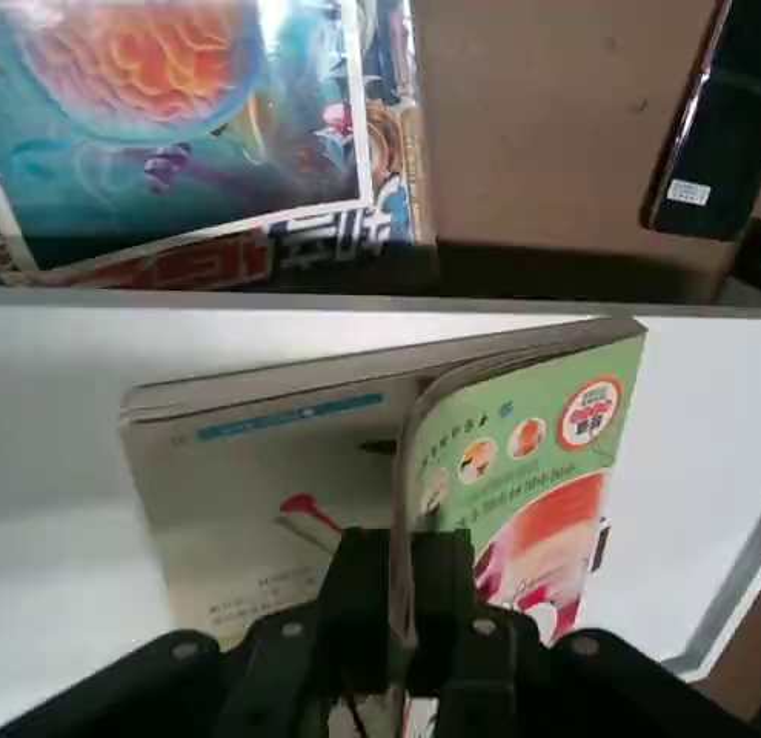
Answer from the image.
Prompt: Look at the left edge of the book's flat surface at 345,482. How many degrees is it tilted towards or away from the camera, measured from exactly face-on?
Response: 15 deg towards the camera.

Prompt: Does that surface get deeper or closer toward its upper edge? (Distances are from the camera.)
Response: Closer.

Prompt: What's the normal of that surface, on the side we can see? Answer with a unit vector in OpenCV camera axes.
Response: [0.25, 0.49, -0.84]

